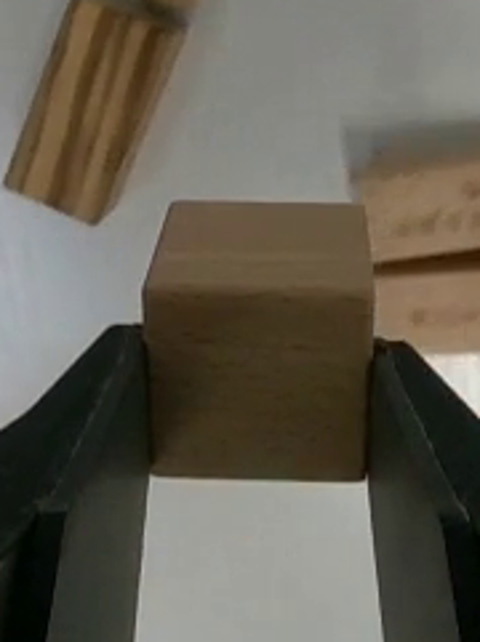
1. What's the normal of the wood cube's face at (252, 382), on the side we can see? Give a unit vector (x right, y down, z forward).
x=-0.10, y=0.41, z=-0.90
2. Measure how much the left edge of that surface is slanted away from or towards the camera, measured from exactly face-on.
6 degrees away from the camera
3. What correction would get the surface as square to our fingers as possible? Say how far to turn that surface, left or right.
Turn it 5 degrees right
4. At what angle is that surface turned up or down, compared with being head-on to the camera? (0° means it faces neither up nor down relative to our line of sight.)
28 degrees down
